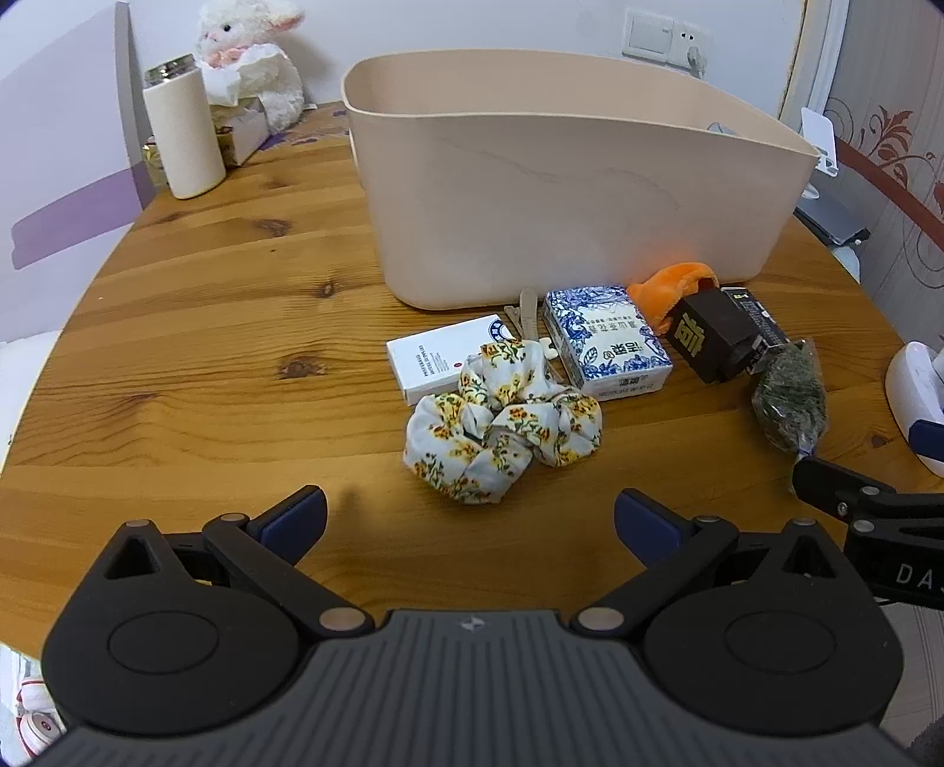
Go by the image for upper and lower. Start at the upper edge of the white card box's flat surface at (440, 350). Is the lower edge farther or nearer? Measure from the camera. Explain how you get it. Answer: Normal (right, down, forward): x=0.03, y=-0.64, z=-0.77
Result: nearer
